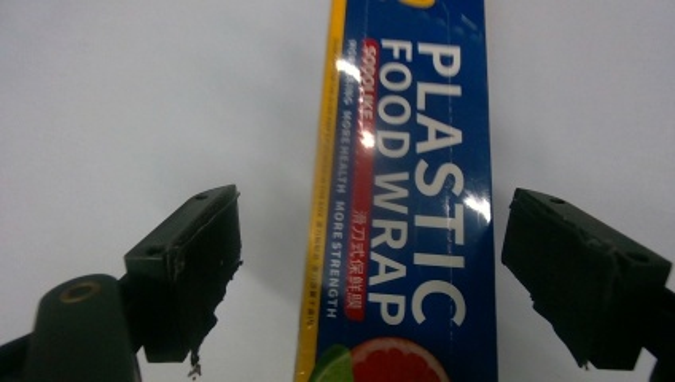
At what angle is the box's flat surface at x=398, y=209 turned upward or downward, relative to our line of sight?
Up by 13°
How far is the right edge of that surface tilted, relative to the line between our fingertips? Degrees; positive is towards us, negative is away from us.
1
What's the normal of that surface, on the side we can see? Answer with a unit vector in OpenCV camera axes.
(-0.01, -0.27, -0.96)
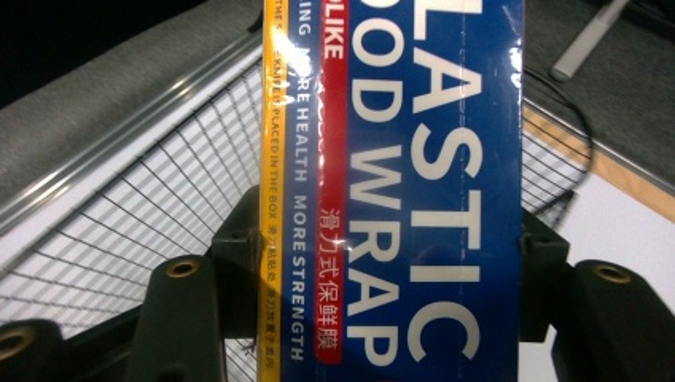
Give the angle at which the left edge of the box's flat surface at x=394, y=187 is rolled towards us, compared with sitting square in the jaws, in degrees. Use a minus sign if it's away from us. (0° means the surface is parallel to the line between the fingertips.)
0
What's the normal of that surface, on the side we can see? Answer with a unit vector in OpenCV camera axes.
(0.01, 0.03, -1.00)
